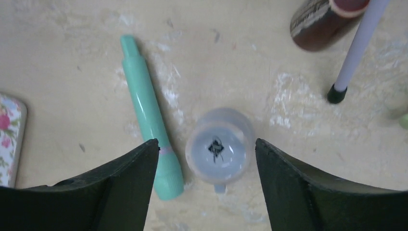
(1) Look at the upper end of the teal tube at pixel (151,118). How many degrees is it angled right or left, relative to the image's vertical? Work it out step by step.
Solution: Ends: upper (122,35); lower (178,196)
Result: 19 degrees left
